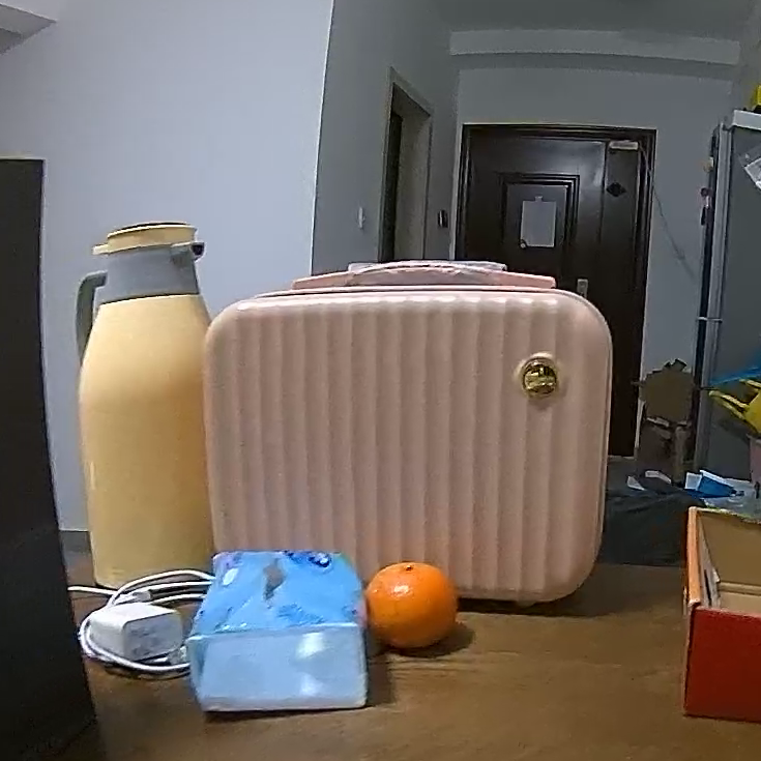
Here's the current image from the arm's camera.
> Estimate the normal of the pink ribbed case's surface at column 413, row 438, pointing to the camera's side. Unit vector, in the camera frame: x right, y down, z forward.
[-0.25, 0.09, -0.96]
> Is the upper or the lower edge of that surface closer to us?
The upper edge
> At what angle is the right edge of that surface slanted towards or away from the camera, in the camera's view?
12 deg towards the camera
